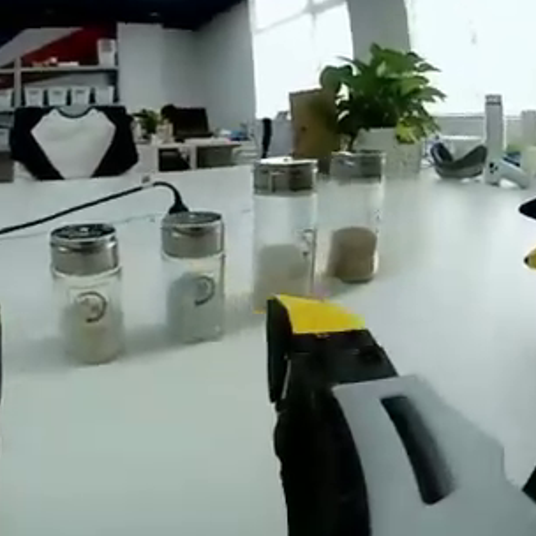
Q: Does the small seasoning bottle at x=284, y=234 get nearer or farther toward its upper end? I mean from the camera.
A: nearer
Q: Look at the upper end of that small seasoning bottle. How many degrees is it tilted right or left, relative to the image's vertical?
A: 1° right
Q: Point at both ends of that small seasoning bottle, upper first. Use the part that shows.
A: x=284, y=157 and x=280, y=310
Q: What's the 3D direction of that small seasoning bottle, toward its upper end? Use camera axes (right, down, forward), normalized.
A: x=0.01, y=-0.94, z=-0.33
